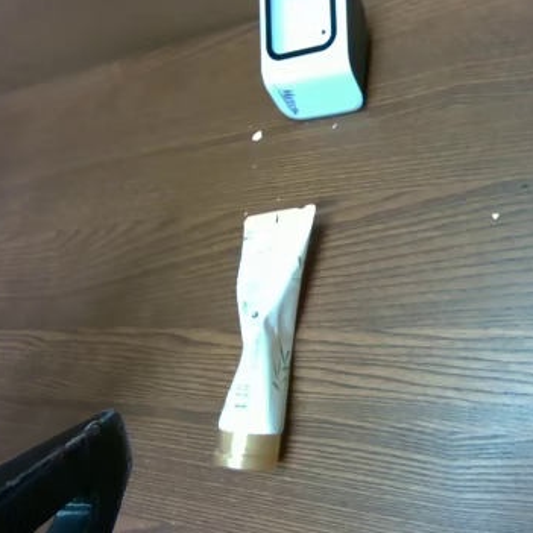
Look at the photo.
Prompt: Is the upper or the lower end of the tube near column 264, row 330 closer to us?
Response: Lower.

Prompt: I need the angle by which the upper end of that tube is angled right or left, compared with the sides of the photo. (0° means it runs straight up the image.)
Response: 4° right.

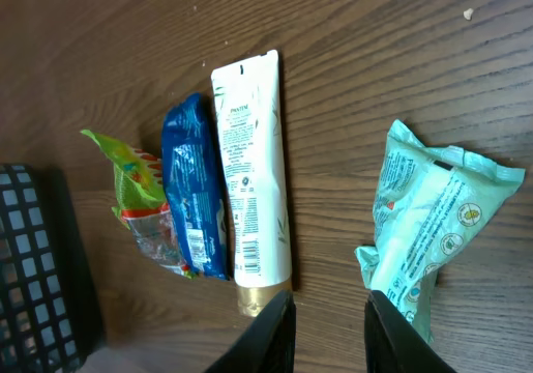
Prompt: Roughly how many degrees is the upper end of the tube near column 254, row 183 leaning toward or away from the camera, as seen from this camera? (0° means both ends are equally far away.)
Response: 5° away.

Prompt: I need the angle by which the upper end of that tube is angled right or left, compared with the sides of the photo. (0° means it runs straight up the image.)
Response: 5° left.

